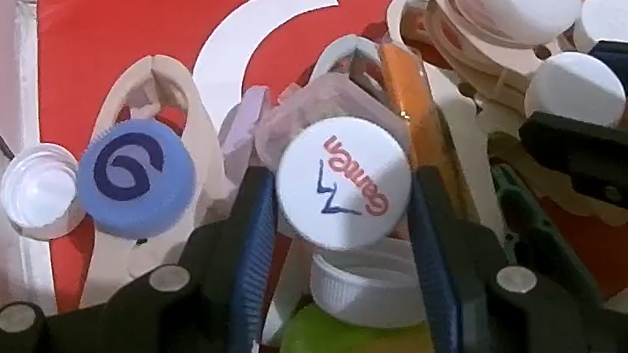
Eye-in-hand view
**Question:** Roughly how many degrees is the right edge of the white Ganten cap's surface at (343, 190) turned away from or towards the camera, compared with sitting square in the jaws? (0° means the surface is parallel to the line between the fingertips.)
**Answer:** Away by 3°.

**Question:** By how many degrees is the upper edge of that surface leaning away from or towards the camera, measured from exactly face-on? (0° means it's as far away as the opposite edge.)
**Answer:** Away by 11°.

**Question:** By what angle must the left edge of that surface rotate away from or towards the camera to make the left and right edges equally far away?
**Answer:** Turn it away from the camera by 4°.

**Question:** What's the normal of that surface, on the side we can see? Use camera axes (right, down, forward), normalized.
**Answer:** (0.01, -0.21, -0.98)

